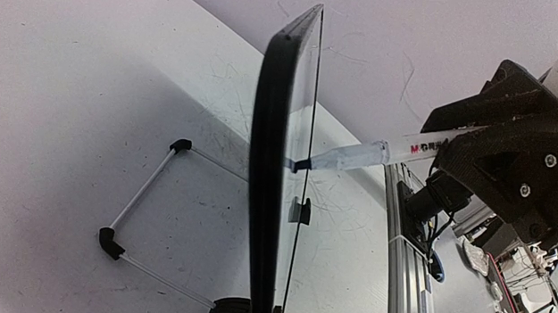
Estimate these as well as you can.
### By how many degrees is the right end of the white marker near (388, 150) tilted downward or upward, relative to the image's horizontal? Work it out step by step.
Ends: right (483, 131); left (293, 169)
Result: Upward by 11 degrees.

